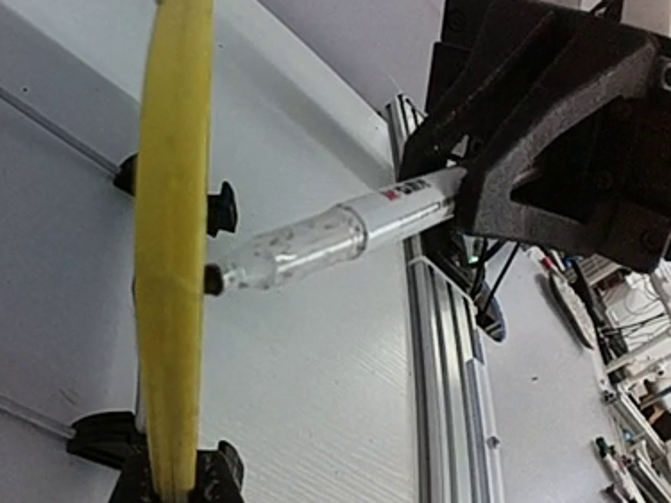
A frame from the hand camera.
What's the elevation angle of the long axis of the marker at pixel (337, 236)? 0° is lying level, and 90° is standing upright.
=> 17°
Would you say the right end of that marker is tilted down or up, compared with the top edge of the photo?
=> Up
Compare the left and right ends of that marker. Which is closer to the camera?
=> Left
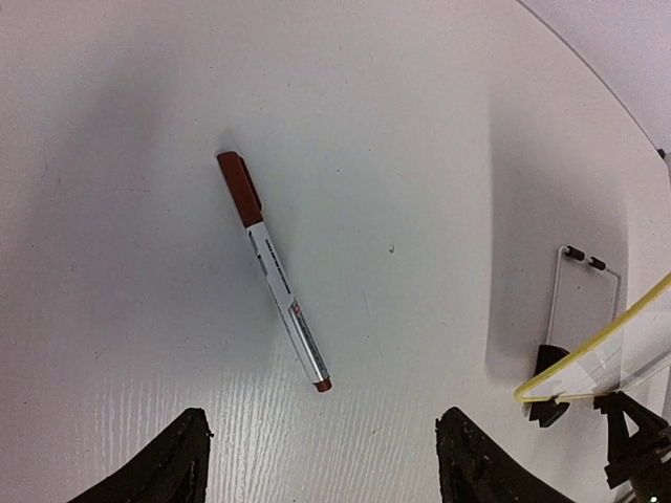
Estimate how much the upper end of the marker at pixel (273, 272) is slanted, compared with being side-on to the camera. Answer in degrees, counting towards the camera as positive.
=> 8
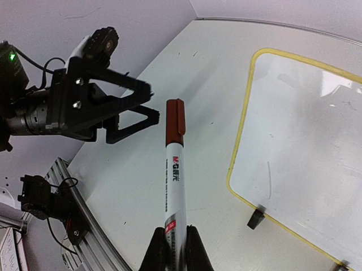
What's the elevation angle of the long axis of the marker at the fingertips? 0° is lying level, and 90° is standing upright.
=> 3°
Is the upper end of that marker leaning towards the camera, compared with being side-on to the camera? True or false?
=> False
